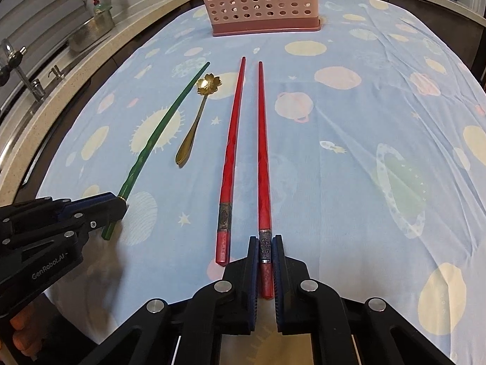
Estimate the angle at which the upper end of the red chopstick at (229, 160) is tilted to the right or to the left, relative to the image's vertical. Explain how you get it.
Ends: upper (244, 56); lower (221, 265)
Result: to the right by 6°
